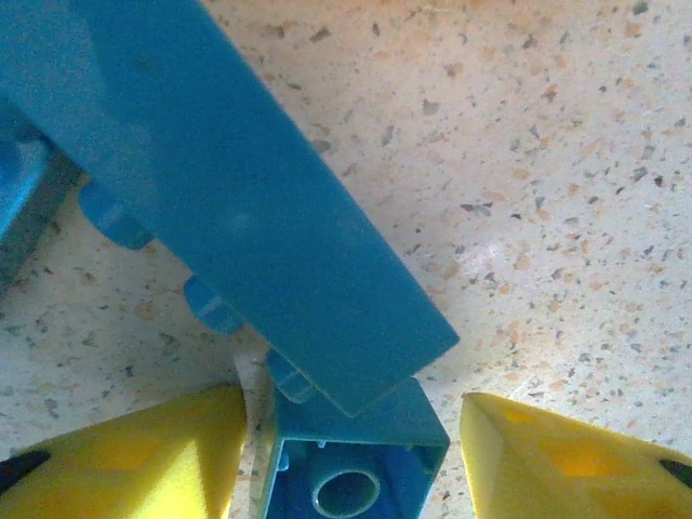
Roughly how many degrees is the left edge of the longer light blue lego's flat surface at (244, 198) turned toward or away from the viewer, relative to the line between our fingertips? toward the viewer by 10°
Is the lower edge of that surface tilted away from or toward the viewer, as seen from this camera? away from the viewer
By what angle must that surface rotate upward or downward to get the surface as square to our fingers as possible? turn it downward by 4°
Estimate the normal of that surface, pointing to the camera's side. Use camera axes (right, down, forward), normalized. [0.15, 0.39, -0.91]
